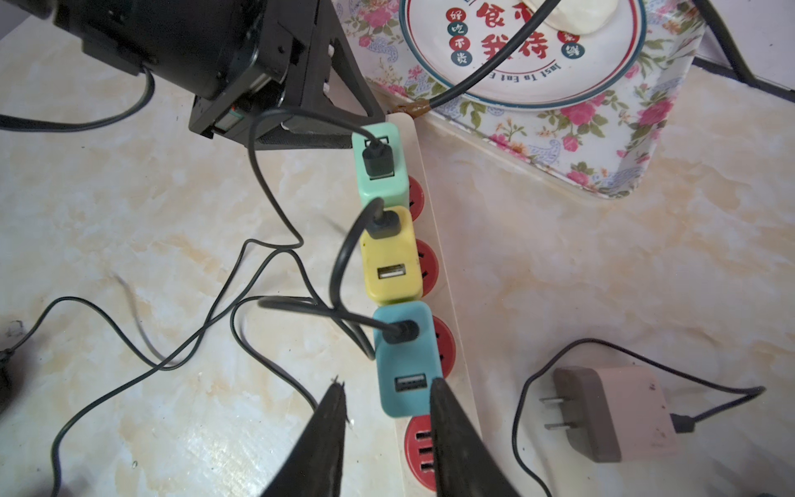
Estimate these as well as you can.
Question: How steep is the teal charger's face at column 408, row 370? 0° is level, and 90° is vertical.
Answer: 3°.

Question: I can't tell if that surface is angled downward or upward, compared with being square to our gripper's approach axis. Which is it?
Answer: Upward.

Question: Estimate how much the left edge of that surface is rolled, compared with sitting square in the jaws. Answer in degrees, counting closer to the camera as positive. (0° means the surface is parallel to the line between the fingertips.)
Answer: -3

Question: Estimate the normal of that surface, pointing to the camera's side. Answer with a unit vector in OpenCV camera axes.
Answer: (-0.02, -0.23, -0.97)

